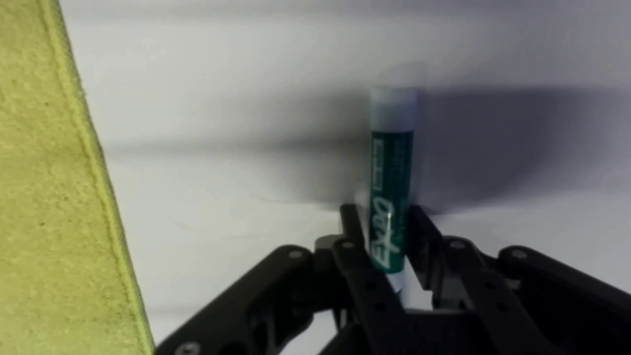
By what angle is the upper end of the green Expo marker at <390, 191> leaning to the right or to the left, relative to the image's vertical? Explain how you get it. Ends: upper <394, 88>; lower <385, 297>
Result: Right by 3 degrees.
